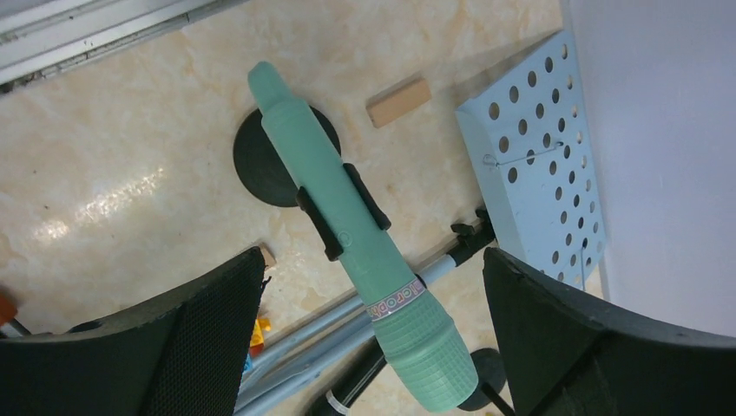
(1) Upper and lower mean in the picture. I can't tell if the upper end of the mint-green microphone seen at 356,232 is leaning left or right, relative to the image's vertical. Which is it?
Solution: Left
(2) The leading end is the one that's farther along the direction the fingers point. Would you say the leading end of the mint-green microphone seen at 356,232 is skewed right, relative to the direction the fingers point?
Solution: No
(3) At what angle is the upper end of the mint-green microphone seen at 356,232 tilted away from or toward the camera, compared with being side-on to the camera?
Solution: Away by 8°
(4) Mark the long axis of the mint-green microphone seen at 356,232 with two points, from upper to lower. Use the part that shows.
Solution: 257,64 and 457,405
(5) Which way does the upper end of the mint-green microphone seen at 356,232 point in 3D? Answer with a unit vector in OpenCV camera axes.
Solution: [-0.51, -0.85, 0.15]
